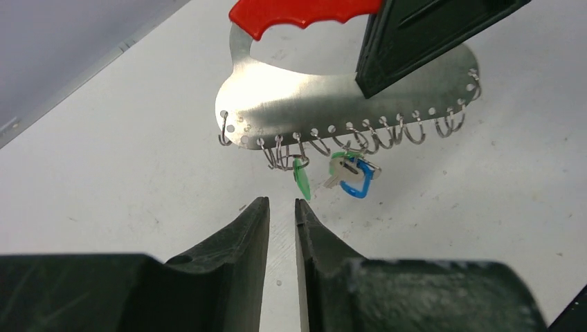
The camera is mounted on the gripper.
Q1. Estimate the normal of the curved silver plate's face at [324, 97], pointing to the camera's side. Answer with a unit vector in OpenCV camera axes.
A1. x=0.09, y=0.16, z=-0.98

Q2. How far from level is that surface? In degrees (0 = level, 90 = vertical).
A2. 29°

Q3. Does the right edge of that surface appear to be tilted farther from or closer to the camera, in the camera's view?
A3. farther from the camera

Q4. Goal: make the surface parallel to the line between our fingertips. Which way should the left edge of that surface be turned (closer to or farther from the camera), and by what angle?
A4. turn it 6° farther from the camera

